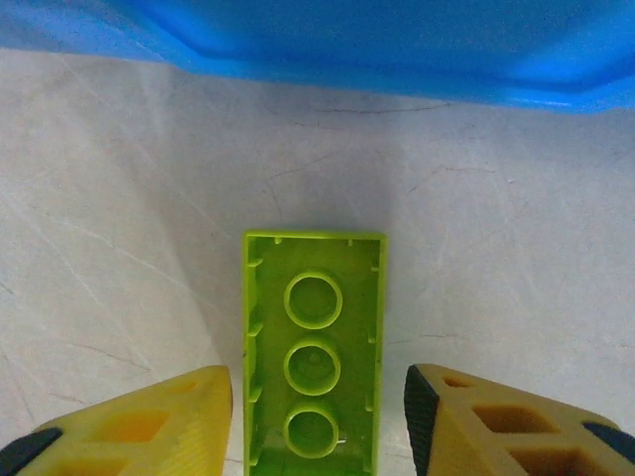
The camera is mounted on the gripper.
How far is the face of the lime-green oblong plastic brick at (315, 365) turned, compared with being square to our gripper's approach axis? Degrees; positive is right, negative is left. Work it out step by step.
Normal (right, down, forward): (-0.13, 0.09, -0.99)
Fingers: (-0.01, -0.44, 0.90)
Result: -8
